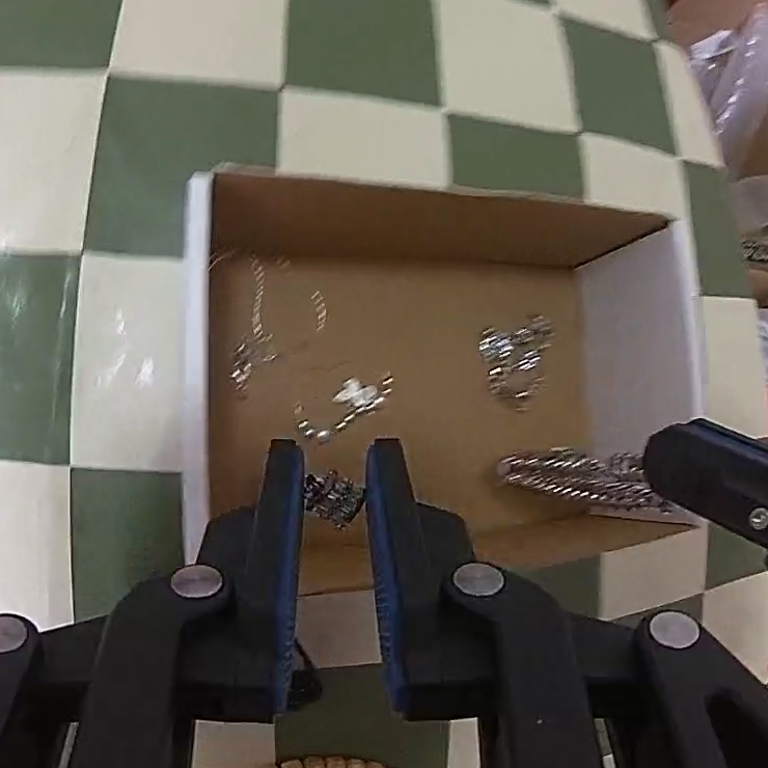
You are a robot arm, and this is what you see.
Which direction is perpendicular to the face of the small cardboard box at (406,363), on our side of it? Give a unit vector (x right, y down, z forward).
[0.32, -0.06, -0.94]
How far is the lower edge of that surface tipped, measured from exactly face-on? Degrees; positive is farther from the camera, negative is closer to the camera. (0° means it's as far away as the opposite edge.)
-6
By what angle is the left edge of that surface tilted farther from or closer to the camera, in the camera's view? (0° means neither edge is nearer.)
21° closer
